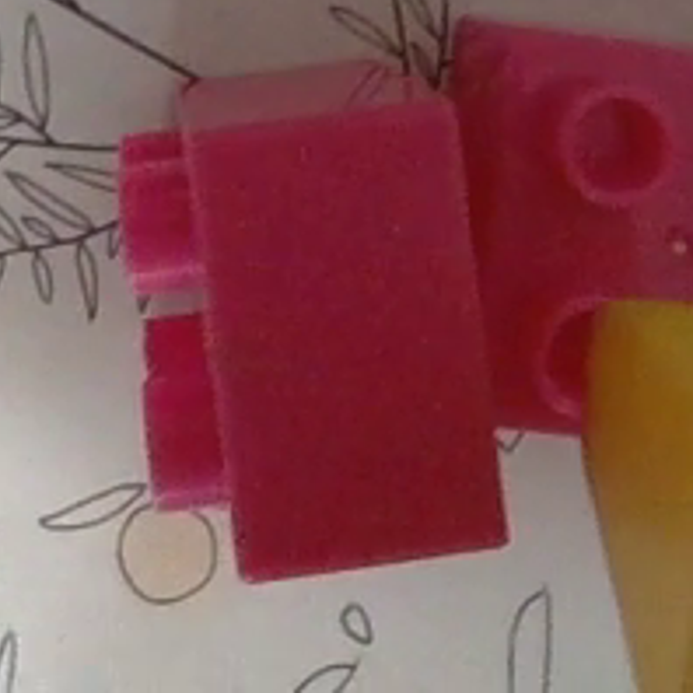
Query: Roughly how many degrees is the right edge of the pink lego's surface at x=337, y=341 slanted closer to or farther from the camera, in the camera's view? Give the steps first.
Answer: Normal (right, down, forward): [0.13, 0.27, -0.95]
Result: 8 degrees farther
